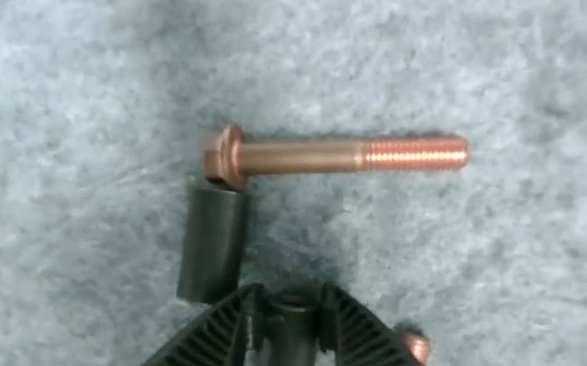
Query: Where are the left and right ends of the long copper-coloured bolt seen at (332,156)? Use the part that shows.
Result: (202,161) and (468,150)
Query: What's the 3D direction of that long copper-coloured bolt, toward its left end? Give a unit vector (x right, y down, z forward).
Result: x=-0.98, y=0.03, z=0.21
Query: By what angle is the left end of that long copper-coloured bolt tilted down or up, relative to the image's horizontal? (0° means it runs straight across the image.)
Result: down by 2 deg
